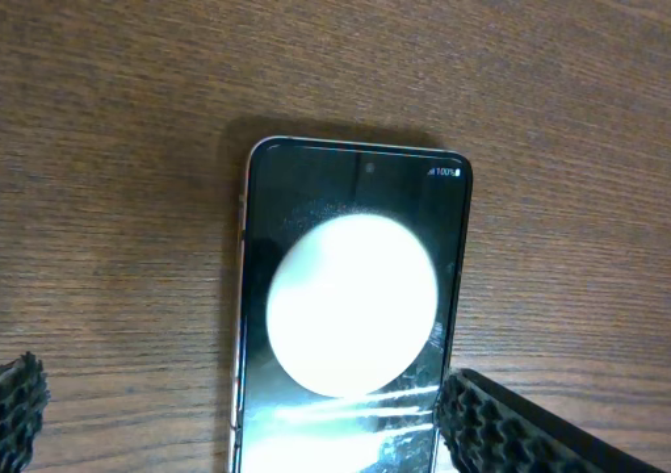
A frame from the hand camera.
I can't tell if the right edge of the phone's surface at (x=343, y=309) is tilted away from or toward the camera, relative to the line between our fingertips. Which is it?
away

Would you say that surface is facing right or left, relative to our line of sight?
right

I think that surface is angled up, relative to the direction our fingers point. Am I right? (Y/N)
Y

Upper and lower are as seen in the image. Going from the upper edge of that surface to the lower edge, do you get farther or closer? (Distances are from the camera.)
farther

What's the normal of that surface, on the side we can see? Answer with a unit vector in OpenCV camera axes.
x=0.41, y=0.14, z=-0.90

